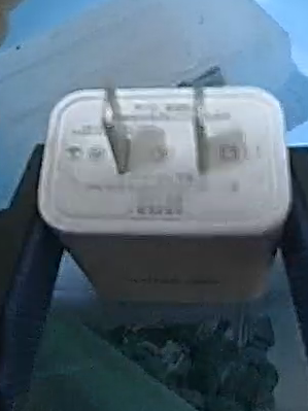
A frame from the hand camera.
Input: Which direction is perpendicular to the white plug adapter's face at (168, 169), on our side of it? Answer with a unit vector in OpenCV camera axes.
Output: (-0.11, -0.36, -0.93)
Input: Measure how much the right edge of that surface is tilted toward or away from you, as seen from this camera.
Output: 5° toward
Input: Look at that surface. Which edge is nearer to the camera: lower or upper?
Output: lower
